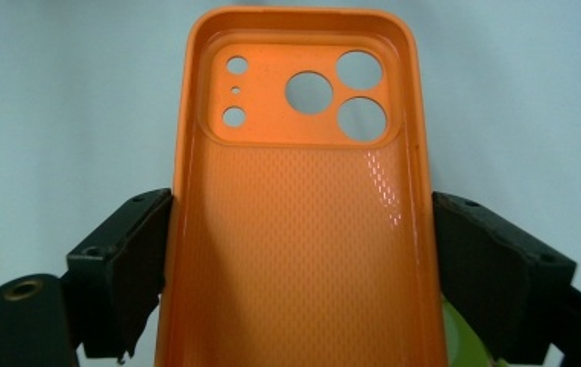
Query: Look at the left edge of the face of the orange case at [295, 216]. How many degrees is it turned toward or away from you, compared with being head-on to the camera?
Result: 4° toward me
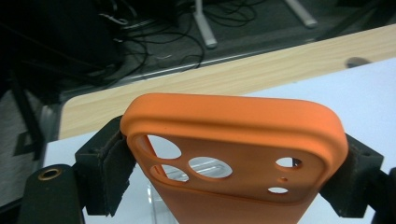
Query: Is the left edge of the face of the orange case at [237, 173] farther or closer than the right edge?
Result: farther
